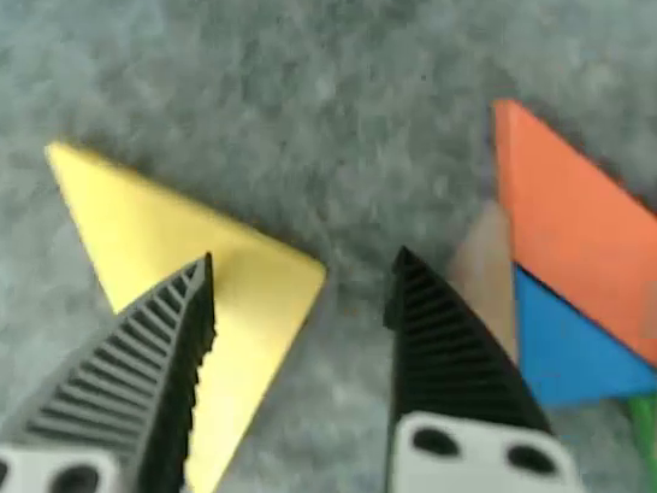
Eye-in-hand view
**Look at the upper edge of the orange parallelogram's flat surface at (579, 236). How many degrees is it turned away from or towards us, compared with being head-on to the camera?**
Towards by 19 degrees.

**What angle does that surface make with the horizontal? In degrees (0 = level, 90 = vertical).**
3 degrees.

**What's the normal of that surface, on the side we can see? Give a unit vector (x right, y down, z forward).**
x=0.05, y=0.31, z=-0.95

